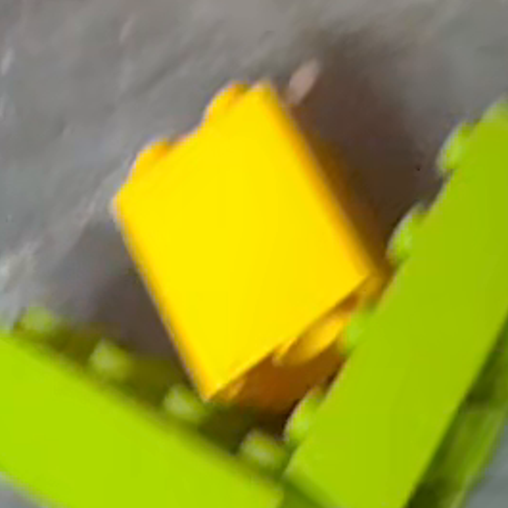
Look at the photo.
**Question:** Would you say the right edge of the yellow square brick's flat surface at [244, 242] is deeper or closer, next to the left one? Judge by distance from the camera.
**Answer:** closer

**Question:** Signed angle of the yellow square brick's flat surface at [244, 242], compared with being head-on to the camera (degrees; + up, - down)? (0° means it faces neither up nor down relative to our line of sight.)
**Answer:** 13

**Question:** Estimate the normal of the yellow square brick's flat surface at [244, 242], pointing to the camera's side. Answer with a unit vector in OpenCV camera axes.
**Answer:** [-0.40, -0.20, -0.90]

